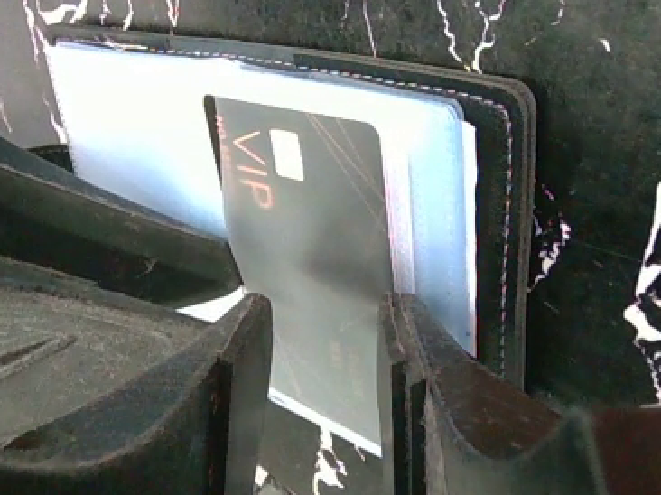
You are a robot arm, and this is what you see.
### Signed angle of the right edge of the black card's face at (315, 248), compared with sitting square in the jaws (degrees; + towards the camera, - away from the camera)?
39

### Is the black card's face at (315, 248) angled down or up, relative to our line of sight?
down

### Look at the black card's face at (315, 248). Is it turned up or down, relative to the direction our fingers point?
up

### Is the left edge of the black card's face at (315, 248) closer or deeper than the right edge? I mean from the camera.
deeper

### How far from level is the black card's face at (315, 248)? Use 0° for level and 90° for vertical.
2 deg

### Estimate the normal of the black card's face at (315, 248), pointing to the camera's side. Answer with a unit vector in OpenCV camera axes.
[-0.64, 0.40, -0.66]

